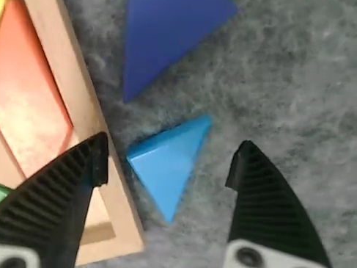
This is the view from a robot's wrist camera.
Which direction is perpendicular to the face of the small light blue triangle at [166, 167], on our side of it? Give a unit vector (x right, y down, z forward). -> (0.12, 0.43, -0.89)
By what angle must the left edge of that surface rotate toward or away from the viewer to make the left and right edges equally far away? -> Turn it 6 deg away from the viewer.
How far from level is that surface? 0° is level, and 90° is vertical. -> 3 deg.
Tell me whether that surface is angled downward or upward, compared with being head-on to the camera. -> Downward.
